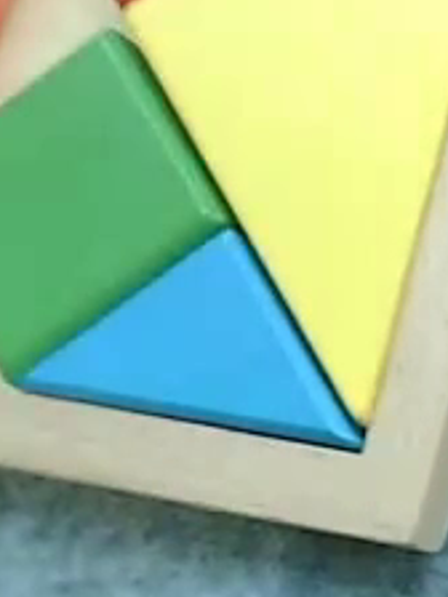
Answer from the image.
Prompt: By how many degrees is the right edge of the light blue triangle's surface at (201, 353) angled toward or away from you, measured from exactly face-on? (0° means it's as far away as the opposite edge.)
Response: 37 degrees toward

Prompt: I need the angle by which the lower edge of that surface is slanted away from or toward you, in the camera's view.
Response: 19 degrees toward

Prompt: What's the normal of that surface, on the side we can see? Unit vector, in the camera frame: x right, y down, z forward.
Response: (-0.56, -0.30, -0.77)

